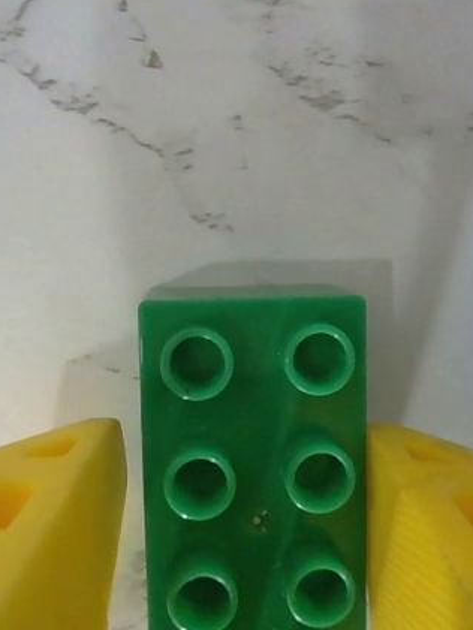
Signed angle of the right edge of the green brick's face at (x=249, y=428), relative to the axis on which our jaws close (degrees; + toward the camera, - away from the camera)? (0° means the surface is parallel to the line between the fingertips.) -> -3
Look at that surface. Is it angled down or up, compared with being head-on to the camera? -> Down.
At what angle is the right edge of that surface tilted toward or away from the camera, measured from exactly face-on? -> Away from the camera by 3°.
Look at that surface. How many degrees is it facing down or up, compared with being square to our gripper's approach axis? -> Up by 26°.
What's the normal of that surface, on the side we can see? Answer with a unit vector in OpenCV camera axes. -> [0.03, 0.15, -0.99]
